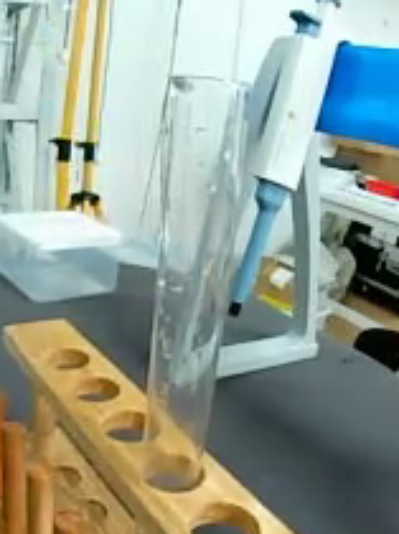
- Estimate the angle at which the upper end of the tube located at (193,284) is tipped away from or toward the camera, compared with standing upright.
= 0°
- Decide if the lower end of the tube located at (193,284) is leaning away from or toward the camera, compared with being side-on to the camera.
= away
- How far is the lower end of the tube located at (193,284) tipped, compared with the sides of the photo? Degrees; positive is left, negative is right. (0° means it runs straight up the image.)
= 6
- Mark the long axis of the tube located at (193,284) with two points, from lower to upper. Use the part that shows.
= (167,489) and (213,78)
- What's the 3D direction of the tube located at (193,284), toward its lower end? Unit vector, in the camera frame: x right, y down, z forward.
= x=-0.11, y=0.95, z=0.28
